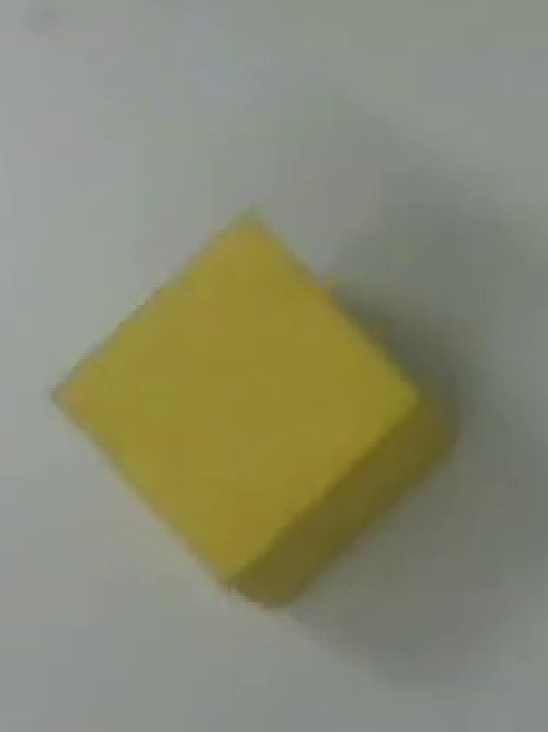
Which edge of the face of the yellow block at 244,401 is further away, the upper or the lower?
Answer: the upper edge
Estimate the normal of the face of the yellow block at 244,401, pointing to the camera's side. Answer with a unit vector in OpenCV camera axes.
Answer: [-0.19, -0.17, -0.97]
